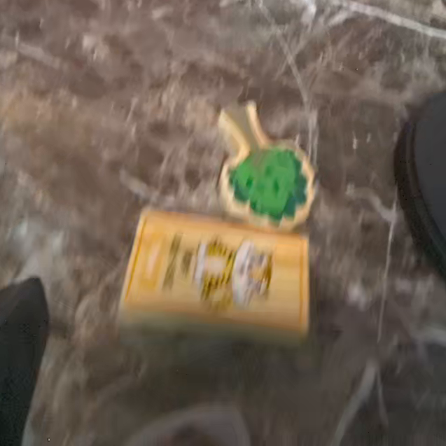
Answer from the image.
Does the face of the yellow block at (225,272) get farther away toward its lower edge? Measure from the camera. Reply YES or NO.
NO
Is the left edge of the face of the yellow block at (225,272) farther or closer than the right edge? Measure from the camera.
closer
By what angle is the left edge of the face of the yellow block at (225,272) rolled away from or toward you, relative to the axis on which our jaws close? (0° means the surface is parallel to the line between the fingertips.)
toward by 13°
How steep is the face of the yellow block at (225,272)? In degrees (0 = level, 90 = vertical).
1°
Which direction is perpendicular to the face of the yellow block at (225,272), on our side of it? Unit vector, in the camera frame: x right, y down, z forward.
[0.14, -0.41, -0.90]
